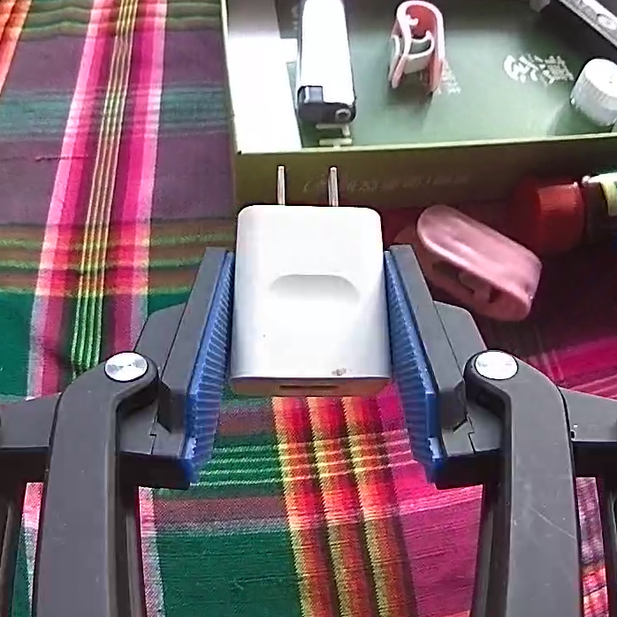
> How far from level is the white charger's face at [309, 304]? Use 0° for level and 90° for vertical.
4°.
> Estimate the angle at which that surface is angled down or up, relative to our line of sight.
19° up.
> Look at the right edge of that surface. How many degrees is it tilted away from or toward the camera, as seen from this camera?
5° away.
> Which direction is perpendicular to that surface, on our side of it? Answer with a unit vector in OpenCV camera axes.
x=0.09, y=-0.31, z=-0.95
